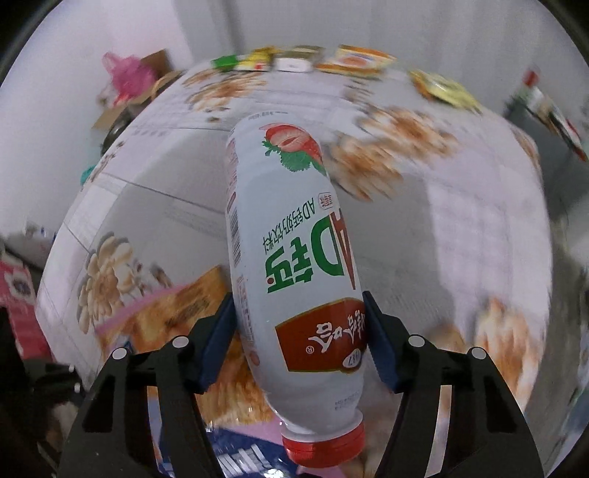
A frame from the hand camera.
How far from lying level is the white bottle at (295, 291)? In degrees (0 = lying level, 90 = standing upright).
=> 9°
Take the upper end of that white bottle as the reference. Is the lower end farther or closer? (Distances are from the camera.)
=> closer
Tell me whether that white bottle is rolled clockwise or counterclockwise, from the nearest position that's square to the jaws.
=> CCW
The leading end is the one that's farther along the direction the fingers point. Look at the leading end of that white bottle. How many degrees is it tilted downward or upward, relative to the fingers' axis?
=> 57° up
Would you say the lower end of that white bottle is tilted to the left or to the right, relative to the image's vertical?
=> right
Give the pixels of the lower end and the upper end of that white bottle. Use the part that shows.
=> (325, 467) and (270, 110)
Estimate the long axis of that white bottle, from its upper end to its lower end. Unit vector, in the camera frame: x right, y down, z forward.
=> (0.14, 0.94, -0.32)
